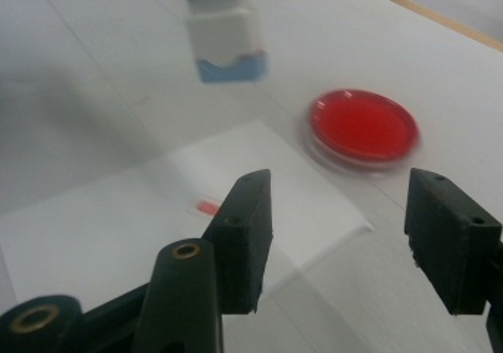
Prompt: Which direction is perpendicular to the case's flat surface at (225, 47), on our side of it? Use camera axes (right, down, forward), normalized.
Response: (-0.14, 0.56, -0.82)

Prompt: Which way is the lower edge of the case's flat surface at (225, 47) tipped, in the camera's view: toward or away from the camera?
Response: away from the camera

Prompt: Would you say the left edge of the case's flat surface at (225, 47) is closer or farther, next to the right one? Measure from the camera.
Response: farther

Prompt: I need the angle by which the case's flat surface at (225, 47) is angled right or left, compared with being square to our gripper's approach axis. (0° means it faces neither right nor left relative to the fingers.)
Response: 1 degree right

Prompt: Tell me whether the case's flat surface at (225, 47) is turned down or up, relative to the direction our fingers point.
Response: down

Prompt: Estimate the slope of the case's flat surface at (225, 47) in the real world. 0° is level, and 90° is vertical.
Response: 77 degrees

